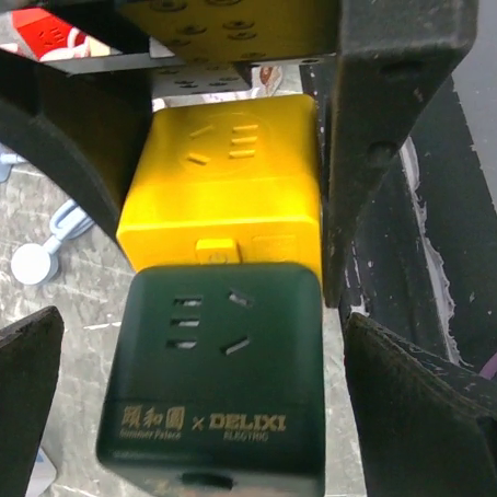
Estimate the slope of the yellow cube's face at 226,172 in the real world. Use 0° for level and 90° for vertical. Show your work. Normal (right, down, forward): (-0.13, -0.59, -0.80)
Up: (-0.21, -0.35, -0.91)
Result: 16°
